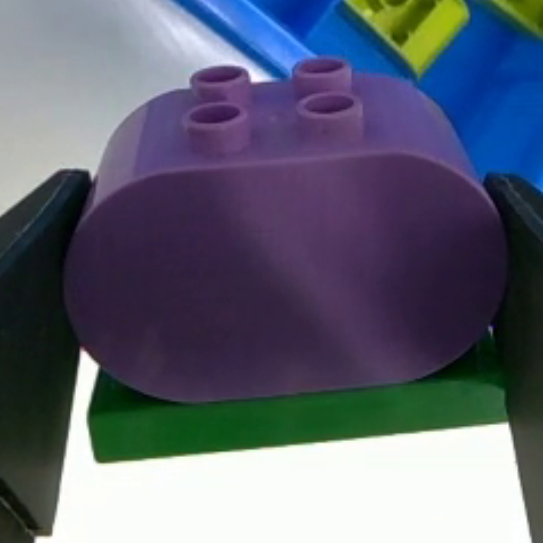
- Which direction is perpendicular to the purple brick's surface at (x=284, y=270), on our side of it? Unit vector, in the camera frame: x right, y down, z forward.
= [0.00, 0.49, -0.87]
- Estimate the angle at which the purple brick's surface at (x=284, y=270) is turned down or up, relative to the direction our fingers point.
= Up by 33 degrees
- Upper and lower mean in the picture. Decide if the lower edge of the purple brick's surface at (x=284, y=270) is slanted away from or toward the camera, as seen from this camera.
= Away
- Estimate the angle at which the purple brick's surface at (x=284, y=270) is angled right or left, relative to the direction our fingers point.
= Right by 2 degrees
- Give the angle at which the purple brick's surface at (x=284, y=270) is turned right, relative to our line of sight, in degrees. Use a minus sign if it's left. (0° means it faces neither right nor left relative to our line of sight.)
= 1
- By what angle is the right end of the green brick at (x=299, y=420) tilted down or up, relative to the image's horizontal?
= Up by 4 degrees
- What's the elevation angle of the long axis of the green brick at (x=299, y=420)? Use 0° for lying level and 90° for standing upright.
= 14 degrees
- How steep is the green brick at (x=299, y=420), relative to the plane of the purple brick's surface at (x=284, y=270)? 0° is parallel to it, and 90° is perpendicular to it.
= 2 degrees
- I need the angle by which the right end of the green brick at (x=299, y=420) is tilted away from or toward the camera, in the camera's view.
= Toward by 4 degrees
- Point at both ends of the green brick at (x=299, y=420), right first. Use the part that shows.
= (x=506, y=403) and (x=90, y=436)
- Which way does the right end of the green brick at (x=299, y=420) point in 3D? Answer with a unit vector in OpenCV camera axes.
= [0.99, -0.08, -0.08]
